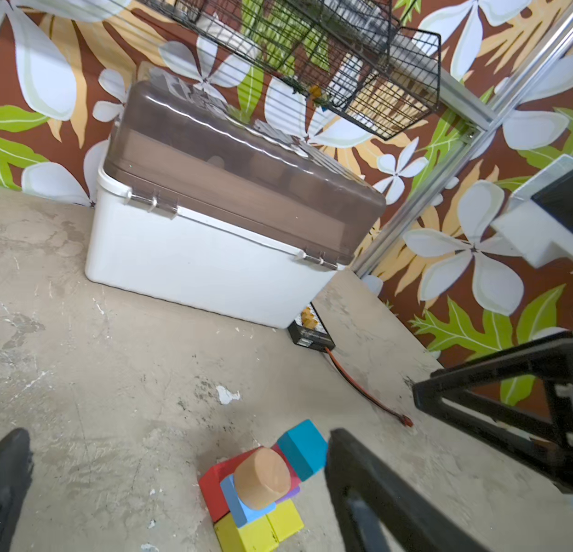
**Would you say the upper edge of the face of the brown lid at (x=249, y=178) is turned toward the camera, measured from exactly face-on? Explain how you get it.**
Normal (right, down, forward): x=0.36, y=0.57, z=-0.74
Result: Yes.

